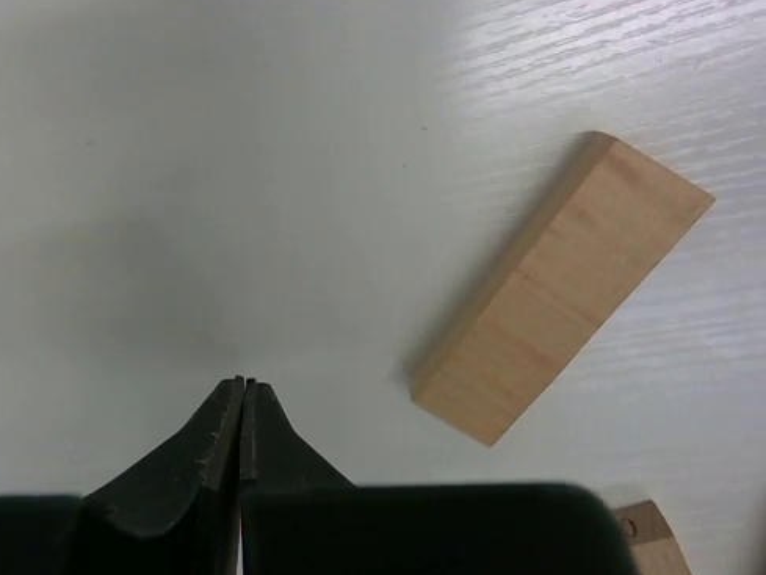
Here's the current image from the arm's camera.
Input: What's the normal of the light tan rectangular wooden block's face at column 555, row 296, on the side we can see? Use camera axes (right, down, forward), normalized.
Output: [-0.04, 0.33, -0.94]
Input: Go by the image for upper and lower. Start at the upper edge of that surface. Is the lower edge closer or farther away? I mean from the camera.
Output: Farther away.
